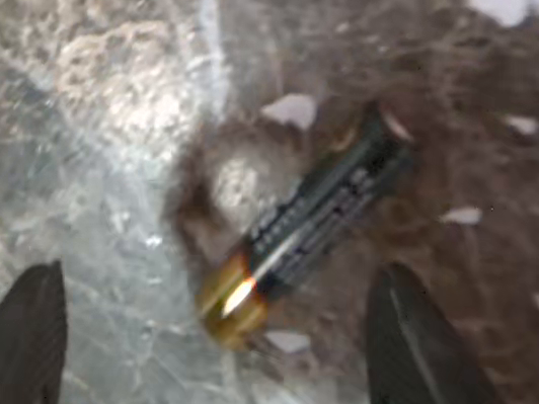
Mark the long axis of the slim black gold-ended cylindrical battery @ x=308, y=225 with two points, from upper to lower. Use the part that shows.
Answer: x=403, y=127 and x=206, y=329
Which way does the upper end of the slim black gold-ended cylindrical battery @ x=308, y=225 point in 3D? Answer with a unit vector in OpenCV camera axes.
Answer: x=0.68, y=-0.63, z=-0.38
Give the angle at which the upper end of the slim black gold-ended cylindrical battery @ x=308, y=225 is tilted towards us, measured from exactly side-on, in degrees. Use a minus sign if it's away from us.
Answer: 22
